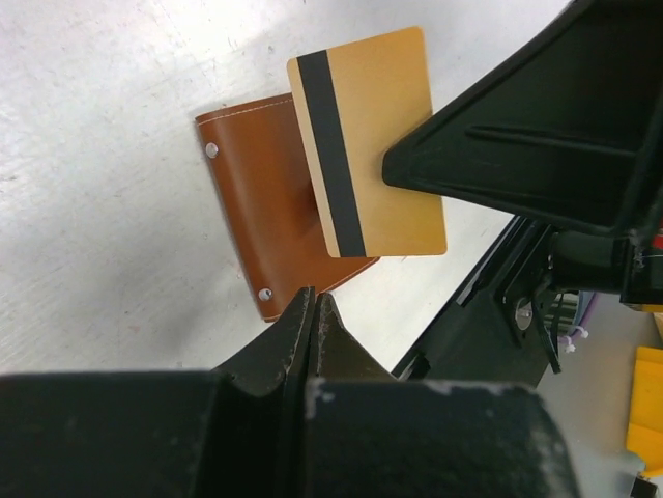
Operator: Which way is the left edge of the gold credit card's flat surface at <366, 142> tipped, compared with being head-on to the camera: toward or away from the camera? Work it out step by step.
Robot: Normal (right, down, forward): [-0.34, 0.37, -0.86]
Result: Away from the camera
